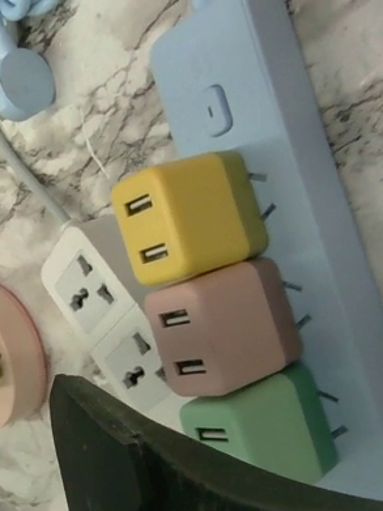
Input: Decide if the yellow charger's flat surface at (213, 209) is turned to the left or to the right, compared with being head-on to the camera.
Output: To the right
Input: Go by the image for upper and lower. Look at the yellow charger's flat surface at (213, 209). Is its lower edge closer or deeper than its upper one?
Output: Closer
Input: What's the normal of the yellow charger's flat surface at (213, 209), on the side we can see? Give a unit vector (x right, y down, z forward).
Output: (0.71, -0.25, -0.65)
